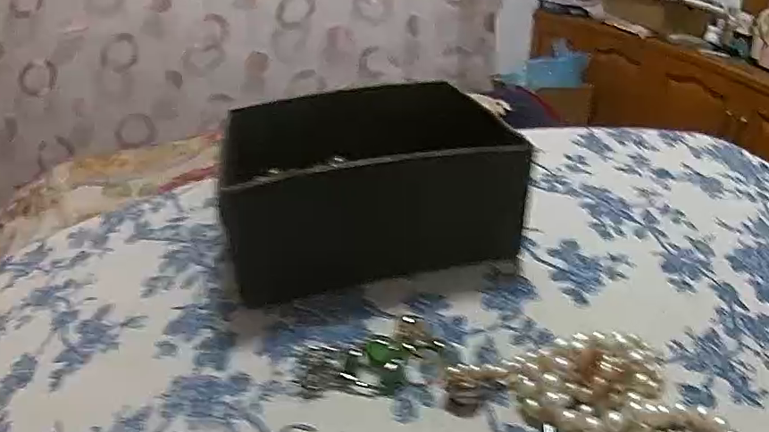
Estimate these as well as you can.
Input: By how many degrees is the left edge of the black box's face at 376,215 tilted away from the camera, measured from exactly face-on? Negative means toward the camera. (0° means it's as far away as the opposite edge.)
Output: -14
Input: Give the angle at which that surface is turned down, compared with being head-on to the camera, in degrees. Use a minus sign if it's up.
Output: 28
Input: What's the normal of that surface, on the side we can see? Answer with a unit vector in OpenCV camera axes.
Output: x=0.22, y=0.45, z=-0.86
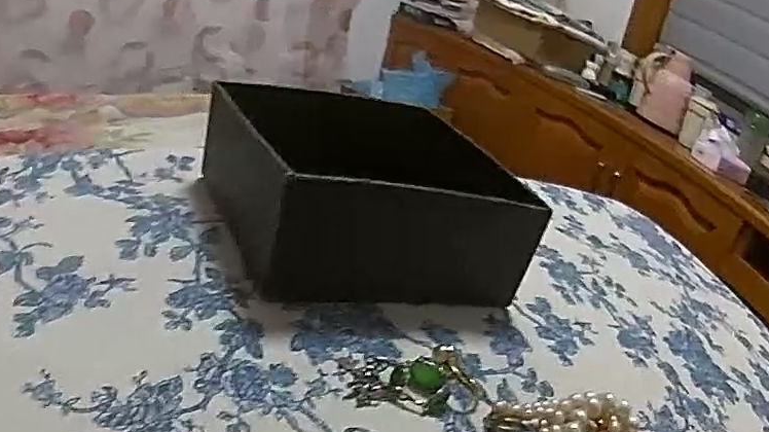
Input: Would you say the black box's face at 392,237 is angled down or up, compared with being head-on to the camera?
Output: down
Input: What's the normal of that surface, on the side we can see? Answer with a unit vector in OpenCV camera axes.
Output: x=0.39, y=0.50, z=-0.78
